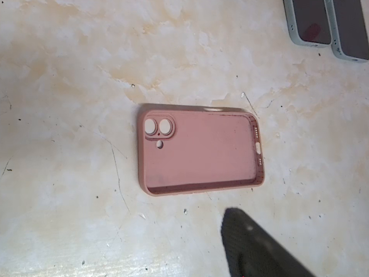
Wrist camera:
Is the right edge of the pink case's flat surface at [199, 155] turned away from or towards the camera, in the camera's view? away from the camera
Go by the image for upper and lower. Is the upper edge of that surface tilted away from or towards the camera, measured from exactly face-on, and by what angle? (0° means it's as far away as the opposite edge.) 0 degrees
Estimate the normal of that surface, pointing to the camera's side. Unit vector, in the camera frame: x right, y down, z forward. [0.59, -0.04, -0.81]
